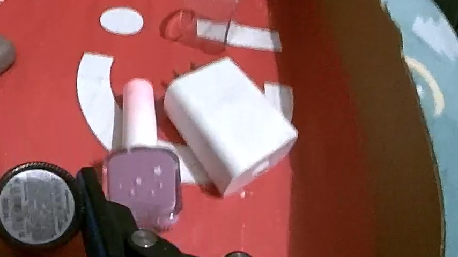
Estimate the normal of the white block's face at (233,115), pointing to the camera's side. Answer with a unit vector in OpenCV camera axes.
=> [0.22, -0.56, -0.80]
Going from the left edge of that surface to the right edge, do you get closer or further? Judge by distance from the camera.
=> further
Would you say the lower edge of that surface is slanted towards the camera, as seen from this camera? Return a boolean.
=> true
